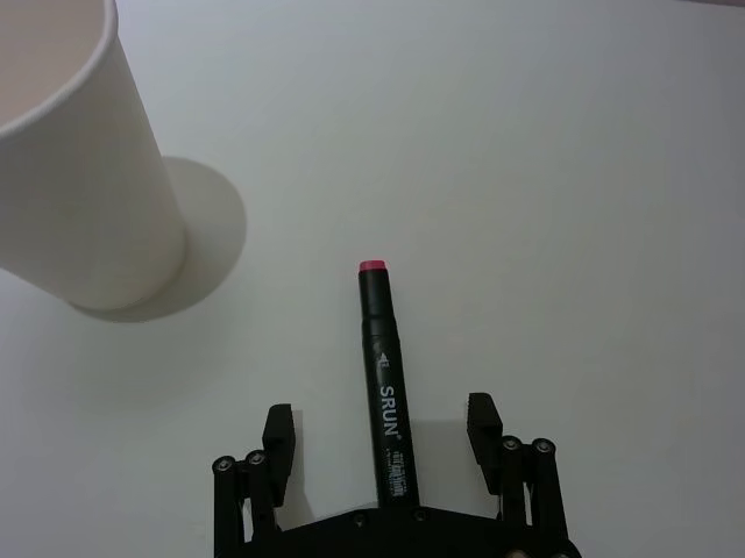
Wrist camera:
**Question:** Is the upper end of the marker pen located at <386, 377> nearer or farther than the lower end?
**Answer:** Farther.

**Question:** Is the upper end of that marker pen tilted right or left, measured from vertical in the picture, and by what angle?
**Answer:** 7° left.

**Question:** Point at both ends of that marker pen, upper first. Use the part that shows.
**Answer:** <371, 261> and <402, 506>

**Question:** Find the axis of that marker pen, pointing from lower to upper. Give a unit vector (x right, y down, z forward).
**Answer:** [-0.12, -0.92, 0.37]

